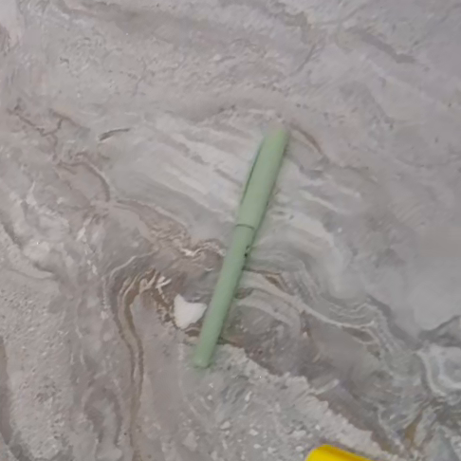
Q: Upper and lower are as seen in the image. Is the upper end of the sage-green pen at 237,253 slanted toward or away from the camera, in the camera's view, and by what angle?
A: 18° away
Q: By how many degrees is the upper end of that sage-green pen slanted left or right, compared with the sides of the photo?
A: 19° right
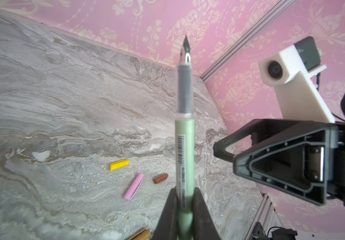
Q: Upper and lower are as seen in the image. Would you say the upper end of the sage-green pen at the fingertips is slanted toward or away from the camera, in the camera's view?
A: Toward
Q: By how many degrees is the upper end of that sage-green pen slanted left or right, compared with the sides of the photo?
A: 1° left
